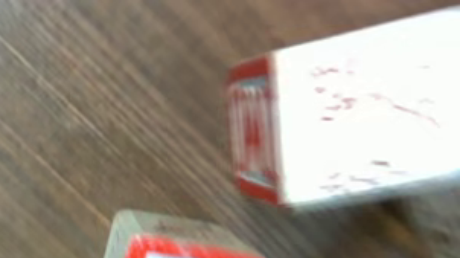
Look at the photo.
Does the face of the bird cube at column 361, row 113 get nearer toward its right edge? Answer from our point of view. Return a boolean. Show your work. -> Normal (right, down, forward): [0.29, 0.06, -0.95]
Result: false
